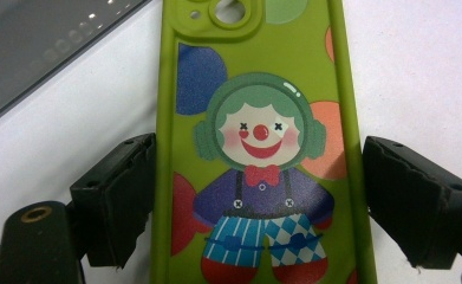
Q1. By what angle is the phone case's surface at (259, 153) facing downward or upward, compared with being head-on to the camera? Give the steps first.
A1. Normal (right, down, forward): [0.01, -0.22, -0.98]
Result: 10 degrees up.

